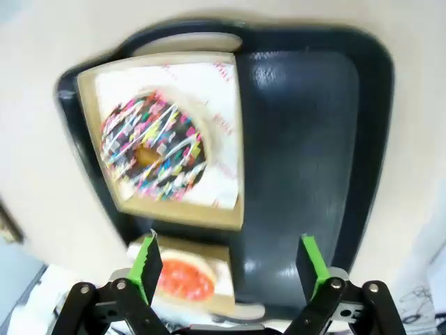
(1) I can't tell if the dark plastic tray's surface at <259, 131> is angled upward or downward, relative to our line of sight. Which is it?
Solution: Downward.
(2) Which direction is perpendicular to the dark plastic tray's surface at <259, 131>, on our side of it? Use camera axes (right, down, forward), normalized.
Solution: [-0.22, 0.56, -0.80]
